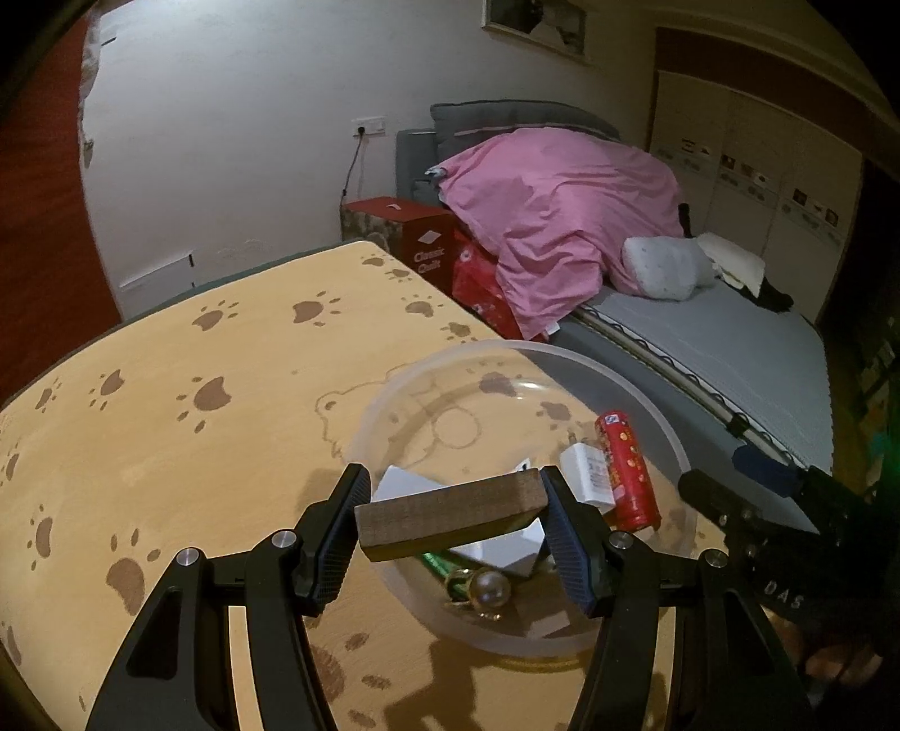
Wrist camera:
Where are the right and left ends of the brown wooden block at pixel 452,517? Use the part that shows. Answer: 544,489 and 358,539
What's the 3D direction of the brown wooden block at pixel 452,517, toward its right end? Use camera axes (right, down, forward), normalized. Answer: x=0.95, y=-0.16, z=0.26
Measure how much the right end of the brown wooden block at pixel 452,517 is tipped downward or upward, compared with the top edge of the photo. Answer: Up by 15 degrees.
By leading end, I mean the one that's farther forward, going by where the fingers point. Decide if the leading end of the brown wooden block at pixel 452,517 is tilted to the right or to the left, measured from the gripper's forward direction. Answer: Right.
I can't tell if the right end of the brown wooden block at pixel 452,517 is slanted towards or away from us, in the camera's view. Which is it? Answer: Away.
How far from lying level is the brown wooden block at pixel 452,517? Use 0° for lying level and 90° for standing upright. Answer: 1 degree.
